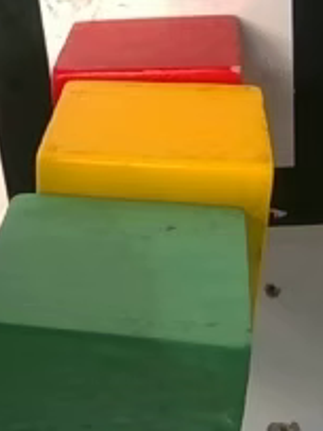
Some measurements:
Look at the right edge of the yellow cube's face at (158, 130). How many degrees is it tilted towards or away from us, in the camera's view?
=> 1° towards us
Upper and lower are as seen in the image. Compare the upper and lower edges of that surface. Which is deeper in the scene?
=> the upper edge
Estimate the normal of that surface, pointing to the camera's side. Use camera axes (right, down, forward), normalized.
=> [0.01, -0.86, -0.51]
